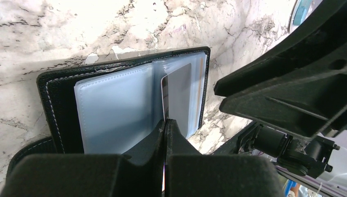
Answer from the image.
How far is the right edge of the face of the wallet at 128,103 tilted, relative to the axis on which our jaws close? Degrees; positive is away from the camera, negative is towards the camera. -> 49
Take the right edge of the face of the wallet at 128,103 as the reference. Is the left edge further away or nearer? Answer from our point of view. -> nearer
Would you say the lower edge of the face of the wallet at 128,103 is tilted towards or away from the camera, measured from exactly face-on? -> away
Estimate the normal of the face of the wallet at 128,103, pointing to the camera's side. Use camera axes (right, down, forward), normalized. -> [0.75, 0.26, -0.60]
